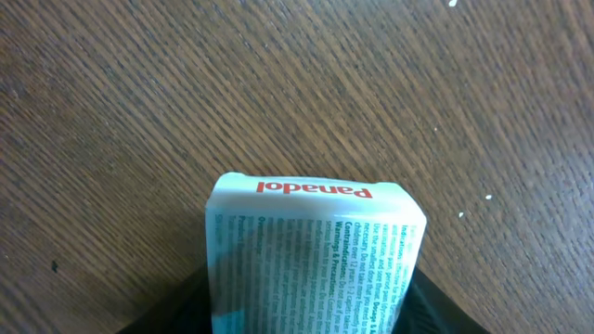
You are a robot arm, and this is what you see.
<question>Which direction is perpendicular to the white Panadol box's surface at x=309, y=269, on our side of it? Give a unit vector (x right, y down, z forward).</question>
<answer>[-0.01, 0.29, -0.96]</answer>
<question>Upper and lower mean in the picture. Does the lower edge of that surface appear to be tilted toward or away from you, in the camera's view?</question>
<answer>Away.</answer>
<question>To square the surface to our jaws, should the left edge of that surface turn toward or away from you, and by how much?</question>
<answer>0°.</answer>
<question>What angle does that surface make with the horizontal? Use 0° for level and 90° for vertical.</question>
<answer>1°.</answer>
